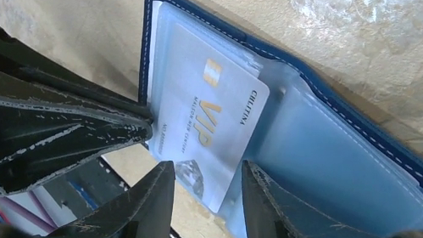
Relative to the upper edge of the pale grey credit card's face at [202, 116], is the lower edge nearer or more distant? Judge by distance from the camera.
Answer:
More distant.
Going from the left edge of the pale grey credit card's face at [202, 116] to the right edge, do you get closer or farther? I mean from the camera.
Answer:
Closer.
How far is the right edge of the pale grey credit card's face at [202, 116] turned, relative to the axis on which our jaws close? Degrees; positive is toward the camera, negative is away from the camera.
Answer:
42
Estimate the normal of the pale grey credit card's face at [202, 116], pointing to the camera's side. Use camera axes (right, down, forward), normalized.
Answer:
x=-0.67, y=0.35, z=-0.66
